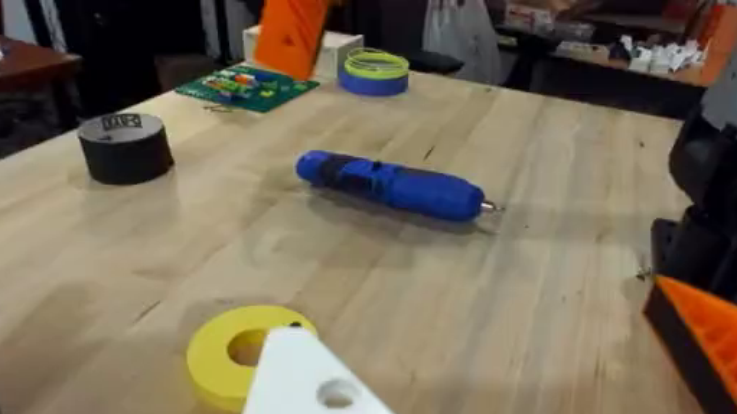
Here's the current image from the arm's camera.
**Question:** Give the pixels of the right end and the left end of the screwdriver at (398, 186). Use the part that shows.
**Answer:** (496, 209) and (297, 163)

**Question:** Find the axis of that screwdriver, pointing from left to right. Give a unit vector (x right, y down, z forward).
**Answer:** (0.91, 0.22, -0.36)

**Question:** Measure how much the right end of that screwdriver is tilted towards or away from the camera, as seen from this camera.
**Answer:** 19° towards.

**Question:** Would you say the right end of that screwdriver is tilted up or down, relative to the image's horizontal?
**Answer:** Down.

